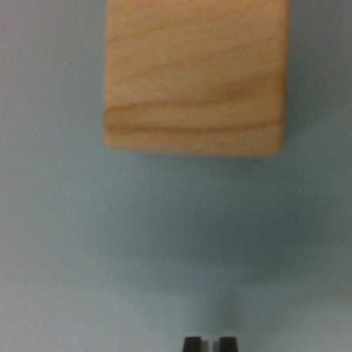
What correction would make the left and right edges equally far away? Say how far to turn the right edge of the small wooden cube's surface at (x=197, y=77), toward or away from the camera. Turn it 2 deg away from the camera.
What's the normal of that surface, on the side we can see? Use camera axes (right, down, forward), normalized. [-0.07, 0.04, -1.00]
